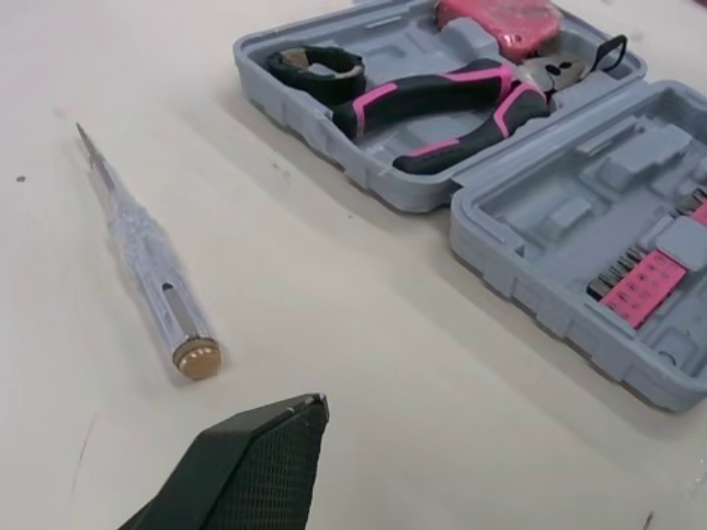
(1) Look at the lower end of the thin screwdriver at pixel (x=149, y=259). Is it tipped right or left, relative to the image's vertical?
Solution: Right
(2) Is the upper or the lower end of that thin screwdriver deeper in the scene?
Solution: The upper end
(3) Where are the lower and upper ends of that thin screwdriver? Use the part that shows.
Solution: (x=207, y=376) and (x=81, y=123)
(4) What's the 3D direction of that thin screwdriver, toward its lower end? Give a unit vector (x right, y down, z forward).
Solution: x=0.45, y=0.61, z=-0.65
